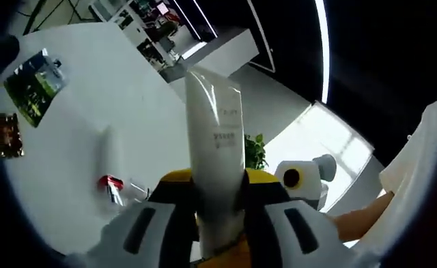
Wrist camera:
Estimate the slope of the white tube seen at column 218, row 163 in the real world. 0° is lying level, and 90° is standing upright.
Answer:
35°
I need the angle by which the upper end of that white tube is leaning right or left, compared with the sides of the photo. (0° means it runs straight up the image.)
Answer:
2° left
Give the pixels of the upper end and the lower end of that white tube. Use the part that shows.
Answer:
column 215, row 66 and column 222, row 257
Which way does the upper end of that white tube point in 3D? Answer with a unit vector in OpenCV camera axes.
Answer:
(-0.03, -1.00, -0.07)
